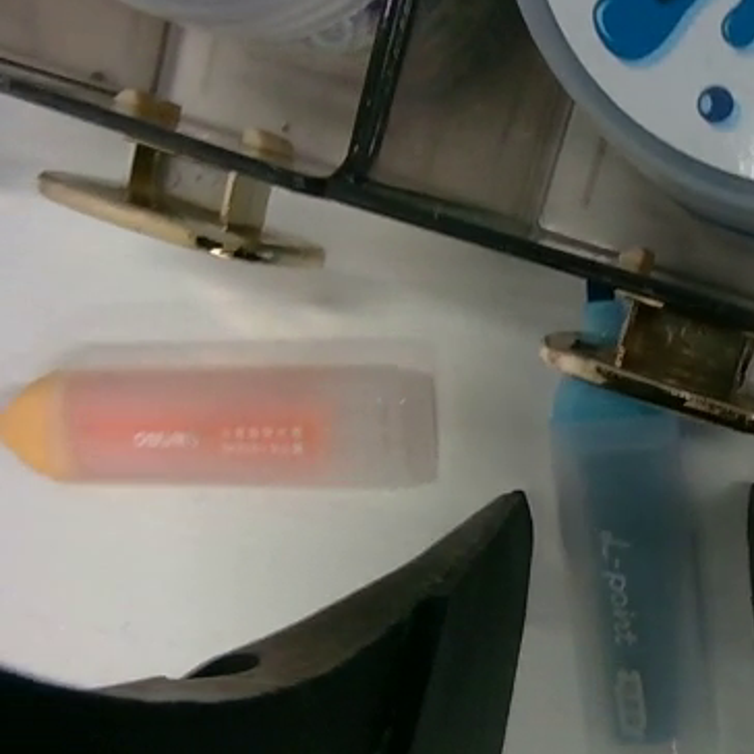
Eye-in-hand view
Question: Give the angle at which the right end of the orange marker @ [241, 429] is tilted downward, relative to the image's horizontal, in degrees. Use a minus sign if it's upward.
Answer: 1

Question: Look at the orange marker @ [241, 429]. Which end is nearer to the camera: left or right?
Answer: right

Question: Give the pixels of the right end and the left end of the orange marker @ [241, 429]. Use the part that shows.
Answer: [436, 430] and [0, 426]

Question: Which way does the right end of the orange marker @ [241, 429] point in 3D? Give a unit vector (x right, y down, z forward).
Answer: [0.91, 0.00, -0.42]

